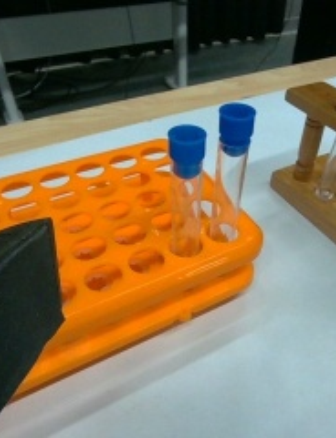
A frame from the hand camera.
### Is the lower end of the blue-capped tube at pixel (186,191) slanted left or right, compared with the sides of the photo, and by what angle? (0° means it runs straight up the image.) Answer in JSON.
{"direction": "left", "degrees": 1}

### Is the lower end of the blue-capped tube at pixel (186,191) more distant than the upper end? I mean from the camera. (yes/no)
yes

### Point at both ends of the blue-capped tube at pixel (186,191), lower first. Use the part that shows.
(185,256) and (187,125)

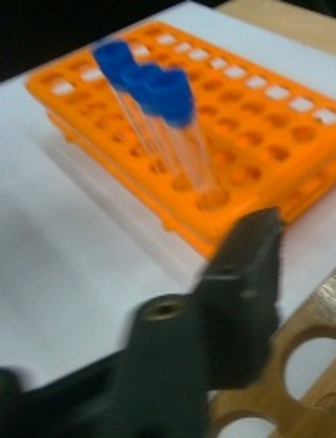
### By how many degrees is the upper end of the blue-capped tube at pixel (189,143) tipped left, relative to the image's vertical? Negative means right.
21

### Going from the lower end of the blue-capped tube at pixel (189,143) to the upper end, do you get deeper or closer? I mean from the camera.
closer

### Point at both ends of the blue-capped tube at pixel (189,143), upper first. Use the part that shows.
(161,72) and (214,208)

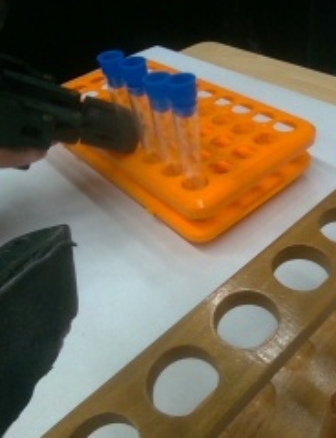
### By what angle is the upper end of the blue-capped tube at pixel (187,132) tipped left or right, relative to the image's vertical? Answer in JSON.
{"direction": "left", "degrees": 6}

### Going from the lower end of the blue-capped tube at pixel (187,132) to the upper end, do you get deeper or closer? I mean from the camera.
closer

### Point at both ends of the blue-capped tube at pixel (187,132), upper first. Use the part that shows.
(181,73) and (194,189)

